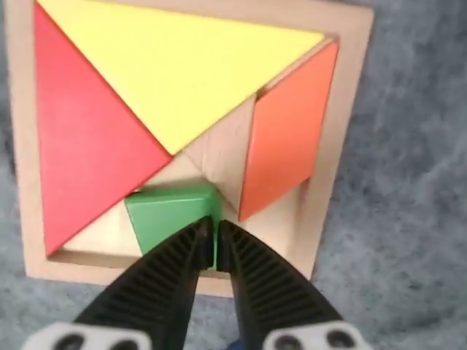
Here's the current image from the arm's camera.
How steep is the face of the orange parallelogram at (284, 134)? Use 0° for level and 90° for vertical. 1°
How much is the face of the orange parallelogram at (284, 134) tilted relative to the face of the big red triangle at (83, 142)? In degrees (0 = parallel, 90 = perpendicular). 3°
